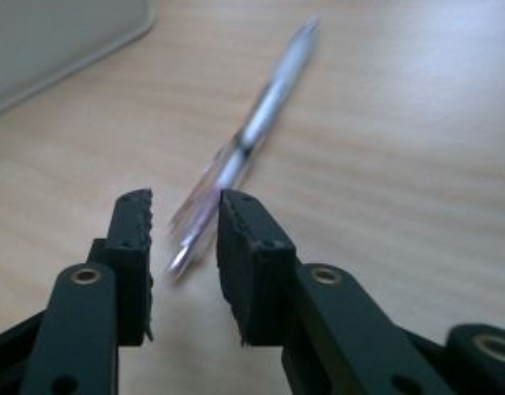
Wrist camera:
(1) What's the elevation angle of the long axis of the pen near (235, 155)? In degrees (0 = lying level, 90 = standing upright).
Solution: 0°
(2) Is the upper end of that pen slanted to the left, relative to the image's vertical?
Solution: no
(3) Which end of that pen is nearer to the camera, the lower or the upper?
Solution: lower
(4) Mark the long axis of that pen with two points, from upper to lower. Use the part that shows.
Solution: (320, 20) and (162, 271)
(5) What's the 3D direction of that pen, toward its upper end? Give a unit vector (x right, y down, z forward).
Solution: x=0.42, y=-0.76, z=0.49
